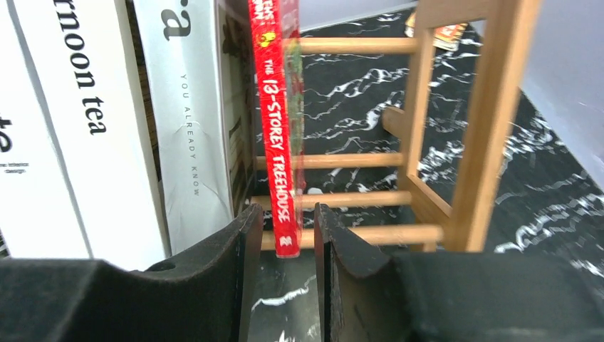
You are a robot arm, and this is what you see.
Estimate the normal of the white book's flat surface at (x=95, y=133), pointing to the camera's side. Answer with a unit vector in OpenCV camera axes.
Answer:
x=0.11, y=0.34, z=-0.93
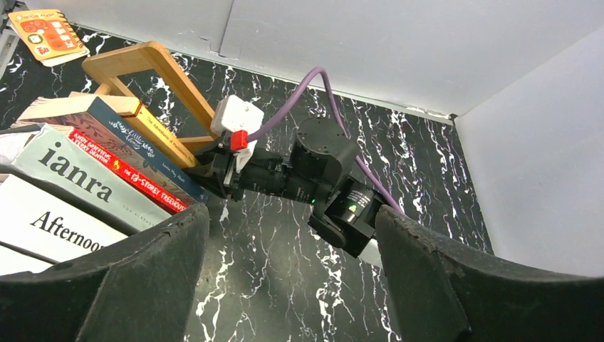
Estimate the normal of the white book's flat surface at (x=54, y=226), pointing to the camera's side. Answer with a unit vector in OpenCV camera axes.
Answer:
x=0.93, y=-0.02, z=-0.37
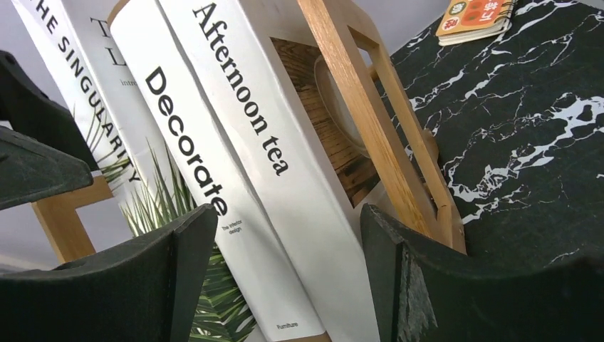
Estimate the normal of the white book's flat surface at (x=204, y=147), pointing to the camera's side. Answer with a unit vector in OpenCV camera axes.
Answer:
x=-0.34, y=0.18, z=-0.92
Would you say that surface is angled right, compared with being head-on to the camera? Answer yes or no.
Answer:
No.
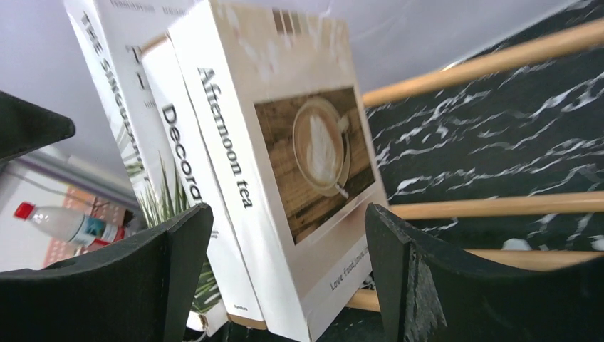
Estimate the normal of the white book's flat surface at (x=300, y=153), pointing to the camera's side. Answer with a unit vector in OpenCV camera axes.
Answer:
x=0.75, y=-0.10, z=-0.65
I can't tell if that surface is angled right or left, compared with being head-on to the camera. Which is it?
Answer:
Right.
